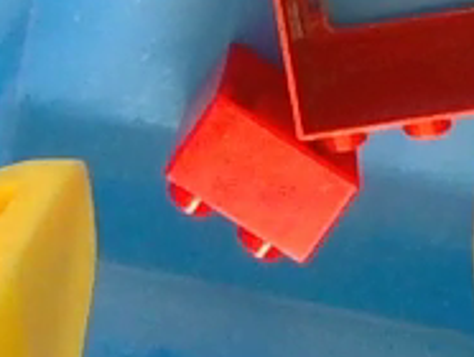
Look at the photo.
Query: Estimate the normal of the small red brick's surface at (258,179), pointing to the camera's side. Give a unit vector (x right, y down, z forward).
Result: [-0.09, 0.42, -0.90]
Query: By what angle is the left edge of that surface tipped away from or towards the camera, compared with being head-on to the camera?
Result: 4° away
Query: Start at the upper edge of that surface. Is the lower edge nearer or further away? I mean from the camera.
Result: further away
